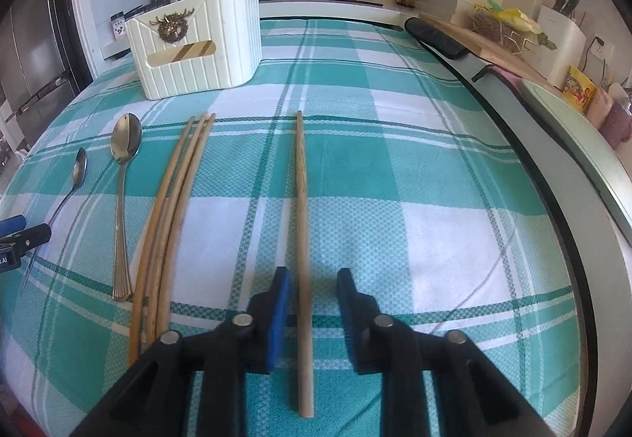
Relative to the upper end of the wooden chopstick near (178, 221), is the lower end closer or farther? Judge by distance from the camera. closer
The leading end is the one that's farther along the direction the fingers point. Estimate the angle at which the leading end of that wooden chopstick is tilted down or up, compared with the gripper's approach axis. up by 40 degrees
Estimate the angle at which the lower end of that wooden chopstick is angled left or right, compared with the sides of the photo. left by 13 degrees
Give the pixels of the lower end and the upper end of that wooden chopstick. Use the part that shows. (161, 334) and (213, 113)
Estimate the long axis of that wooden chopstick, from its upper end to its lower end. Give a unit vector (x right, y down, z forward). [0.10, 0.83, -0.55]
